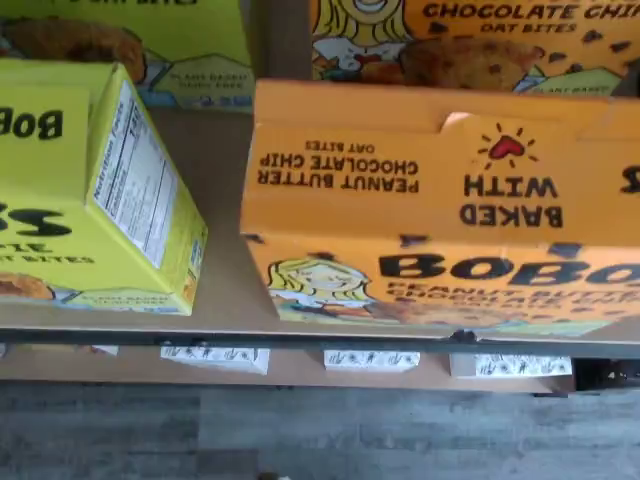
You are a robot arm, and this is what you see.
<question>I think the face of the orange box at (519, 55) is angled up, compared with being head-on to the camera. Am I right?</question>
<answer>No.</answer>
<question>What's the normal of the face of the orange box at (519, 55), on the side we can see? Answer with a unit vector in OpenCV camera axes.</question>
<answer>(0.01, 0.95, -0.32)</answer>
